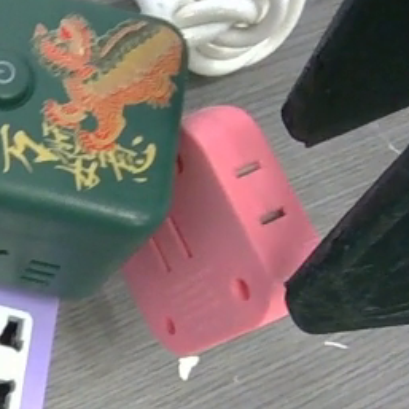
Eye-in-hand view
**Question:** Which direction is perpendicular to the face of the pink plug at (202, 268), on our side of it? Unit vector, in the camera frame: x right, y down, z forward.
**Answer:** [-0.73, 0.32, -0.61]

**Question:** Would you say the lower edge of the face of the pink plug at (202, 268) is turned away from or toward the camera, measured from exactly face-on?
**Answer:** away

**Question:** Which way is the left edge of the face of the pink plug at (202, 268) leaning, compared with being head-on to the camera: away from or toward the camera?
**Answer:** away

